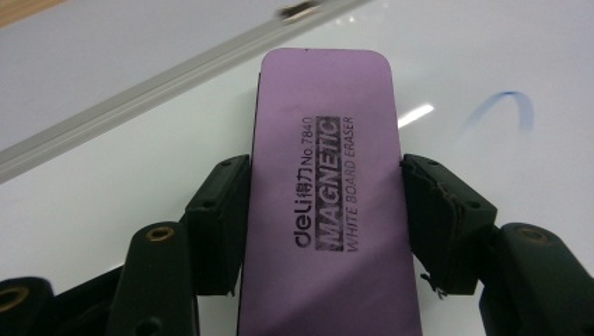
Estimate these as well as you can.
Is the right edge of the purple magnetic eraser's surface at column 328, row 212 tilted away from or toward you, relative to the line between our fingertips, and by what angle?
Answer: 0 degrees.
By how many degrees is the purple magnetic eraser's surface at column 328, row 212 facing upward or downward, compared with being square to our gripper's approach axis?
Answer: Upward by 39 degrees.
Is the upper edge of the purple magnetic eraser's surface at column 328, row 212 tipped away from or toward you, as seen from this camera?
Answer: Away from me.
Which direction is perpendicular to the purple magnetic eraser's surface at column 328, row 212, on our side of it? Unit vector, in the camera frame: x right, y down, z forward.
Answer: [0.00, -0.37, -0.93]
